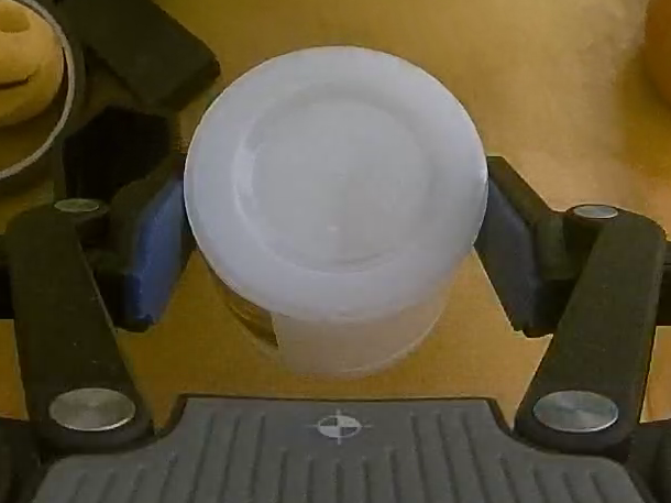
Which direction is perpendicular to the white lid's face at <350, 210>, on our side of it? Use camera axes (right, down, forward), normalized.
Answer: x=-0.04, y=-0.36, z=-0.93
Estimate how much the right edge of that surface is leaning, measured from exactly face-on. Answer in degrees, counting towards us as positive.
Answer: 1
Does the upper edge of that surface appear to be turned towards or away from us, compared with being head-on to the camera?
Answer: Away.
